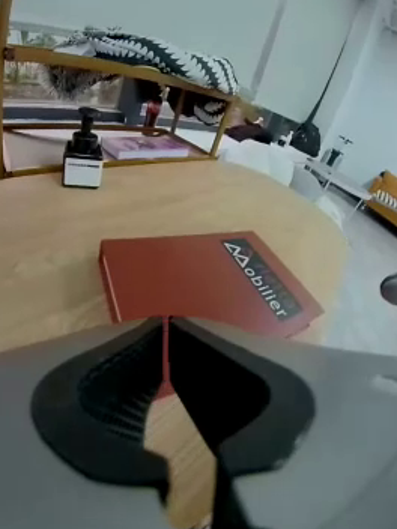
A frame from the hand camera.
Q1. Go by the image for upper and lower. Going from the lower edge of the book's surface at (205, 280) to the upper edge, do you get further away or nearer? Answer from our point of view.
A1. further away

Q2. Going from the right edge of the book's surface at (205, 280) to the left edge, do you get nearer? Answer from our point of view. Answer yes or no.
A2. yes

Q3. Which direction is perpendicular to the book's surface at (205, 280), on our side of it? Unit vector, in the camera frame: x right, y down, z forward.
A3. [0.37, -0.64, -0.67]

